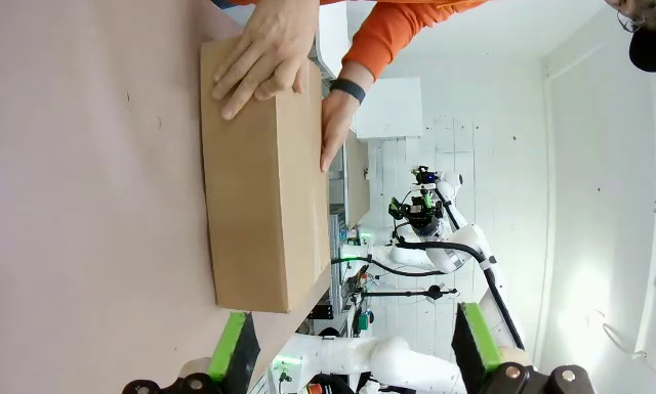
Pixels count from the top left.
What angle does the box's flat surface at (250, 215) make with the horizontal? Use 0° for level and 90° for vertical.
88 degrees
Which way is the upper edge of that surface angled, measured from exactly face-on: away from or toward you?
toward
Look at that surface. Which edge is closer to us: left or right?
right
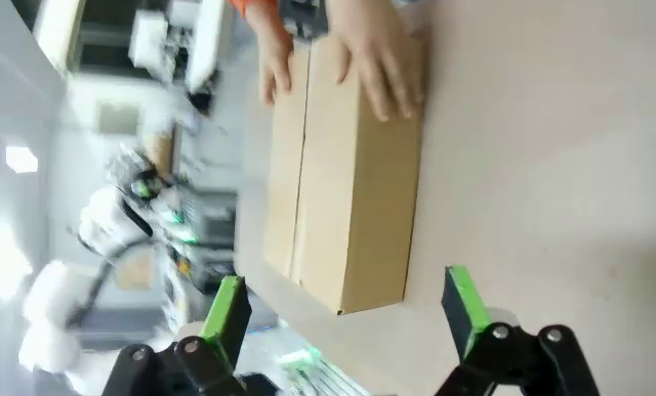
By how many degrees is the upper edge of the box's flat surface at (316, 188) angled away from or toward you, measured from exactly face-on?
2 degrees away
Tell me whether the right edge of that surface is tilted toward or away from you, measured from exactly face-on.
toward
